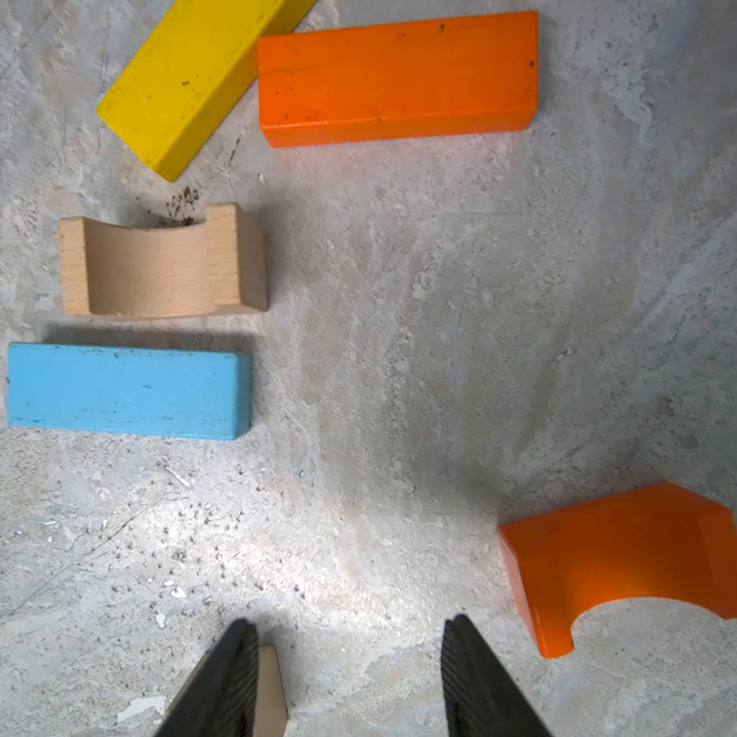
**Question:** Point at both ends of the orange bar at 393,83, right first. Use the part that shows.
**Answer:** 542,68 and 257,97

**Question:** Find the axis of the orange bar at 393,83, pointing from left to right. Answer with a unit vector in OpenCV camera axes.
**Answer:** [1.00, -0.04, -0.02]

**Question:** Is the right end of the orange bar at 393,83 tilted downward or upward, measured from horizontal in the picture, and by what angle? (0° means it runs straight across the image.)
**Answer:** upward by 6°

